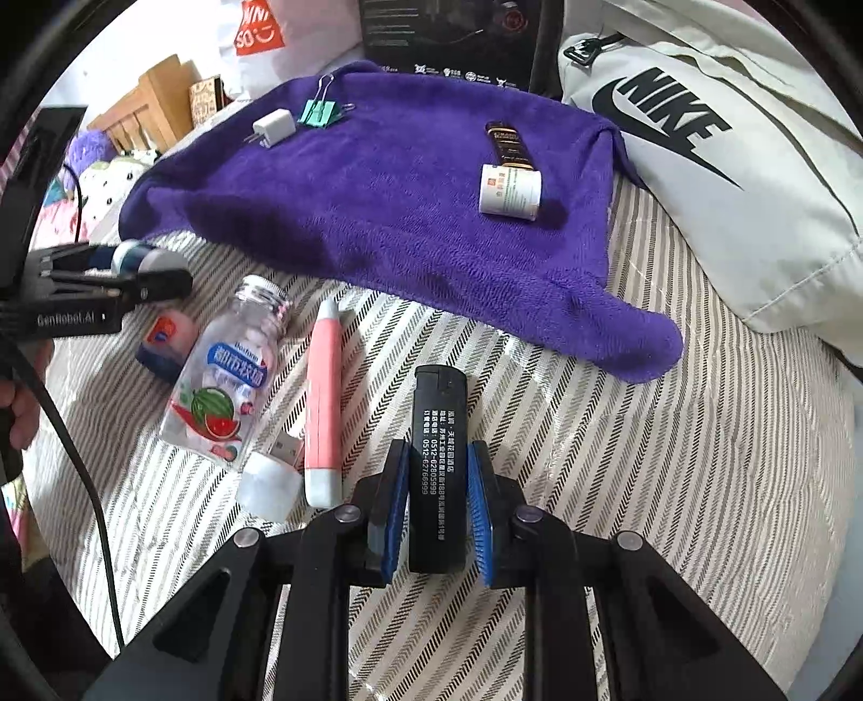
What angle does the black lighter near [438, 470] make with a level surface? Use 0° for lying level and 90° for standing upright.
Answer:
2 deg
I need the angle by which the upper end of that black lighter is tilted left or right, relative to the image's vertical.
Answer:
right by 3 deg
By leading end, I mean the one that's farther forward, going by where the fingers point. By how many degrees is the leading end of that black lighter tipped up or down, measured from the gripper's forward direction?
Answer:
up by 54 deg
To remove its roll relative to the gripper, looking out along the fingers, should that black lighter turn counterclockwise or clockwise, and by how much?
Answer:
turn it counterclockwise by 3 deg
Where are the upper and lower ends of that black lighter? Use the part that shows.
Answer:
[443, 365] and [433, 574]
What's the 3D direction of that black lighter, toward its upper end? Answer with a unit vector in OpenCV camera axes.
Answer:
(0.05, -0.91, 0.41)
